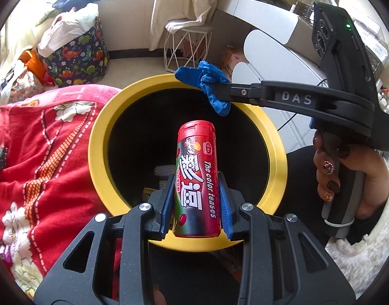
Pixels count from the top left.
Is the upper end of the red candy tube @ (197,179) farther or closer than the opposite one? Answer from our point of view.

Farther

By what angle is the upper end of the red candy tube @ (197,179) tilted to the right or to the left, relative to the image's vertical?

0°

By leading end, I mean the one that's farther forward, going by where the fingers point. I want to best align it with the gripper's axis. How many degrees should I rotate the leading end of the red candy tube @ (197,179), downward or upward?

Turn it 45° down

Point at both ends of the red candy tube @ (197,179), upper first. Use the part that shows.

(196,120) and (197,237)

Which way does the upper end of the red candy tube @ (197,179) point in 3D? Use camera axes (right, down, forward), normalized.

[0.00, -0.90, 0.44]

